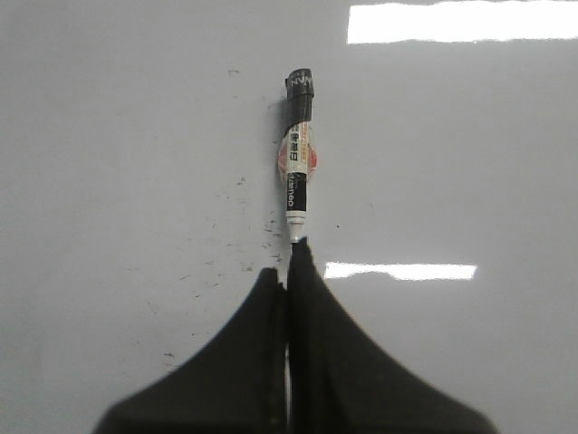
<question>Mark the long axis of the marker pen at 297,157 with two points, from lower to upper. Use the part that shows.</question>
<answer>295,243 and 300,69</answer>
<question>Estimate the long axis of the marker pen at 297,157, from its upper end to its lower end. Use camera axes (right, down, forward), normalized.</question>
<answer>(-0.03, 0.99, -0.13)</answer>
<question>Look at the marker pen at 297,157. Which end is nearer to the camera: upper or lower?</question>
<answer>Lower.</answer>
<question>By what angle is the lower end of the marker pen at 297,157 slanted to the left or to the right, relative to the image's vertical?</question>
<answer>2 deg left.</answer>
